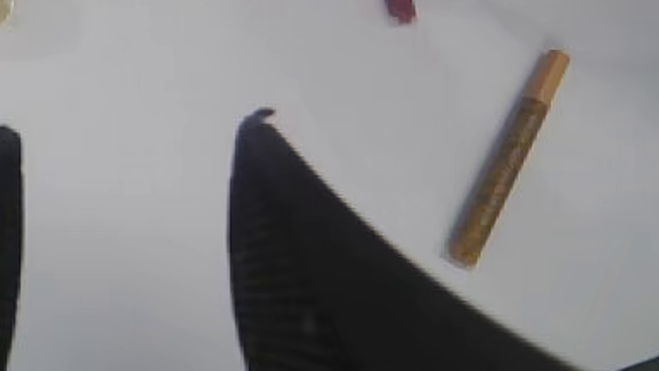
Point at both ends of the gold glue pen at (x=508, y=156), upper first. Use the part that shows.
(x=562, y=49) and (x=453, y=263)

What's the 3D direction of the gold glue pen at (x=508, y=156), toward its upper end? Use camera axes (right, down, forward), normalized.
(0.50, -0.86, 0.15)

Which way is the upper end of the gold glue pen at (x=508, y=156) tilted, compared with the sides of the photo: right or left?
right

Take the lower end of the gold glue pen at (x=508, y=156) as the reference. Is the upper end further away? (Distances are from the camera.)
yes

